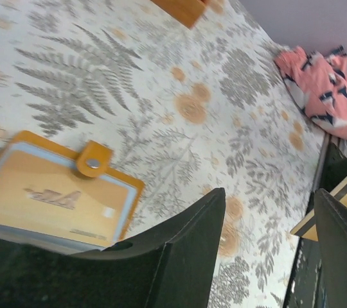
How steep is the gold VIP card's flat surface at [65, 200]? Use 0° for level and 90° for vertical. 1°
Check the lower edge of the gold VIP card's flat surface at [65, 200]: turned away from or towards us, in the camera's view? towards
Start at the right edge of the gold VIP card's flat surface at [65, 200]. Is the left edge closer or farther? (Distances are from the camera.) closer
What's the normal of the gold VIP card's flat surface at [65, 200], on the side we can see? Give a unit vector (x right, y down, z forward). x=0.48, y=-0.43, z=-0.77
